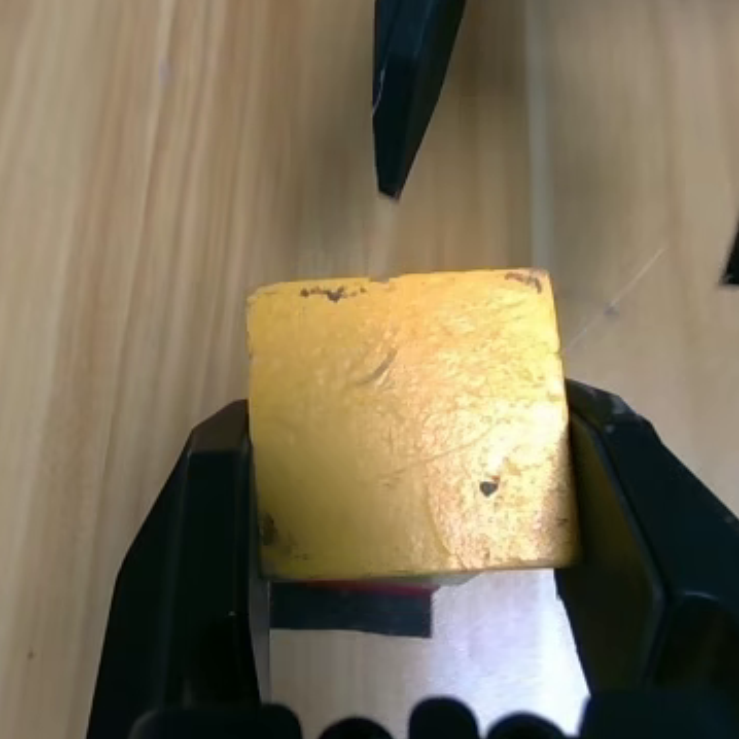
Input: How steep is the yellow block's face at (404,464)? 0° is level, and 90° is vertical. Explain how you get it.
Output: Normal (right, down, forward): (0.00, -0.04, -1.00)
Up: (0.03, -0.33, -0.95)
Result: 17°
